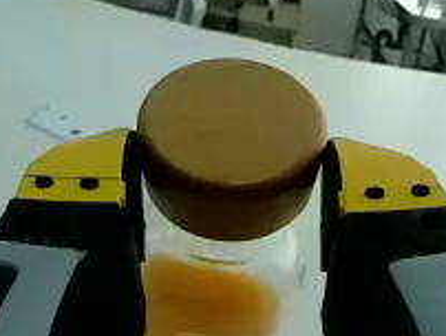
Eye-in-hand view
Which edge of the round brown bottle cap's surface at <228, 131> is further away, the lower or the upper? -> upper
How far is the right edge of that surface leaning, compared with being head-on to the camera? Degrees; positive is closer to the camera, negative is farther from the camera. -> -3
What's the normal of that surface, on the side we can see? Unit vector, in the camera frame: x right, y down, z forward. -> [0.04, -0.36, -0.93]
